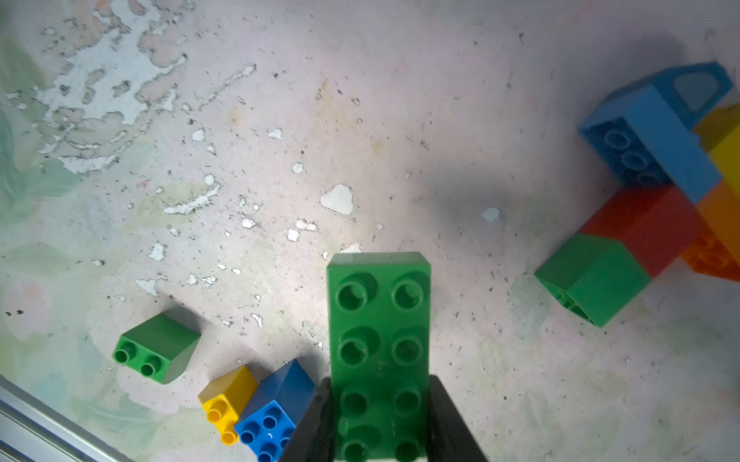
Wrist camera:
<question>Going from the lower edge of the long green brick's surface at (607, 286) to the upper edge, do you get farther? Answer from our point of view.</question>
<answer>no</answer>
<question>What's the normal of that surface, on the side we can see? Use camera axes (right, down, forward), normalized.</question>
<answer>x=-0.01, y=0.10, z=-0.99</answer>
